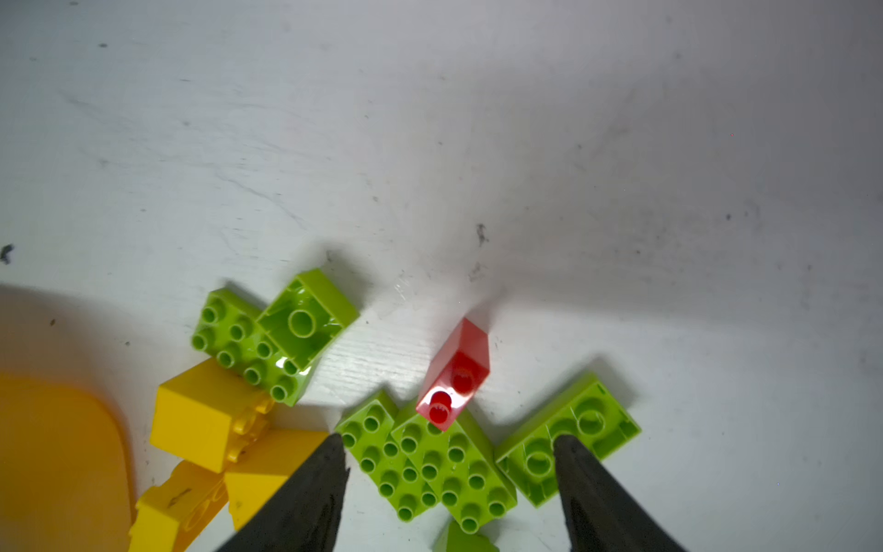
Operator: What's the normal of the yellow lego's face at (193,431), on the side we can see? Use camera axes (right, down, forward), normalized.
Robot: x=-0.06, y=0.16, z=-0.98
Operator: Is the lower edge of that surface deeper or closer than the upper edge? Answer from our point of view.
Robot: Deeper.
